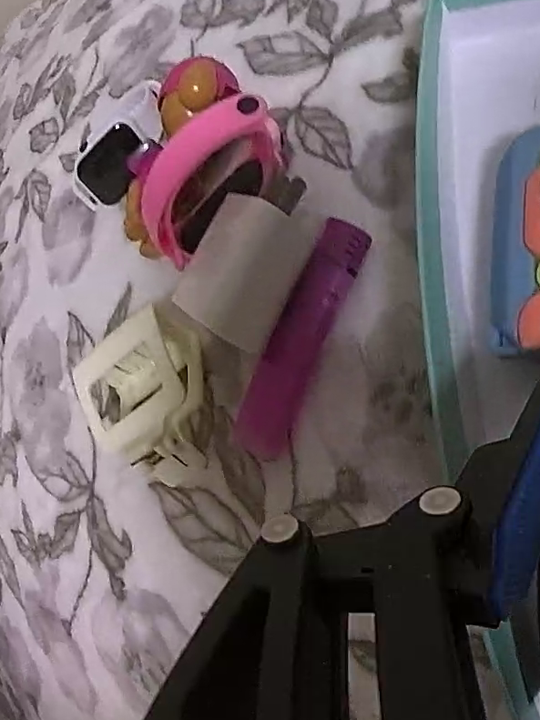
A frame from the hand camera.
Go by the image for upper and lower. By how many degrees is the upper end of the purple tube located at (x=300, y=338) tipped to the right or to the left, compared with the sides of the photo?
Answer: Right by 23 deg
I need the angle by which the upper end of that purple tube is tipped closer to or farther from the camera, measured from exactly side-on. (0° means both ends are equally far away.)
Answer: 0 deg
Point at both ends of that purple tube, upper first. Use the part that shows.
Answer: (x=354, y=225) and (x=256, y=456)
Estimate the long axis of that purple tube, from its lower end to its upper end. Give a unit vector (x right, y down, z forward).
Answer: x=0.43, y=-0.90, z=-0.05
